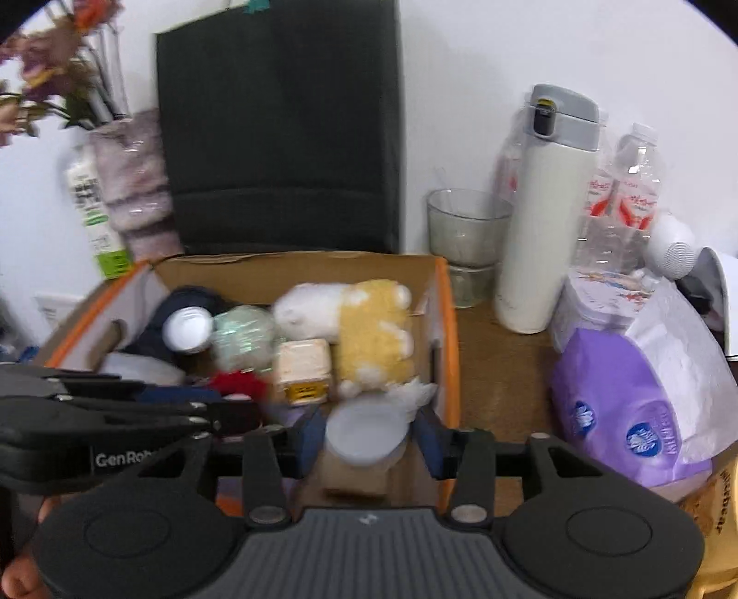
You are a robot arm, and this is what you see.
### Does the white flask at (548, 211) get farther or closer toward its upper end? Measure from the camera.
closer

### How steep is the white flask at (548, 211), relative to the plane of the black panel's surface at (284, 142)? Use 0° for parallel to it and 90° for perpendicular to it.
5 deg

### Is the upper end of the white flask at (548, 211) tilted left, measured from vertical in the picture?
no

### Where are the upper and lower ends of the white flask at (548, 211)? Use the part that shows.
(570, 89) and (513, 331)

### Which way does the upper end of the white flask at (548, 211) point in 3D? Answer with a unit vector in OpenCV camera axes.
(-0.03, -0.77, -0.63)

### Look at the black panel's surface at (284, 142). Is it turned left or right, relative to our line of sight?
left

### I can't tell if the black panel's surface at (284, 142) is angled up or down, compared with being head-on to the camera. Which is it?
down

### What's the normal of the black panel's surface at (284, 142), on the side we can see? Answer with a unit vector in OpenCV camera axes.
(-0.25, 0.55, -0.80)

